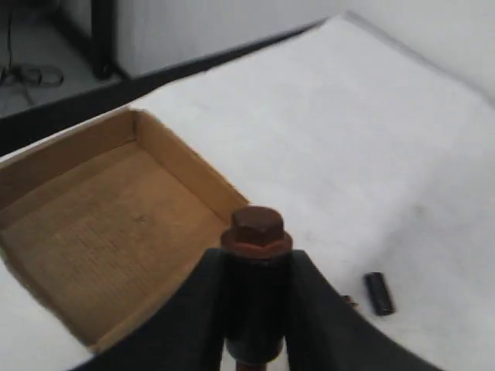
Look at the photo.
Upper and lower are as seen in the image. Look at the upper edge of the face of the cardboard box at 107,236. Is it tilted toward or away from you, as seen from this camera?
Away from me
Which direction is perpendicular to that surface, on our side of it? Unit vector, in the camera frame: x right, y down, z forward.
[0.26, -0.61, -0.75]
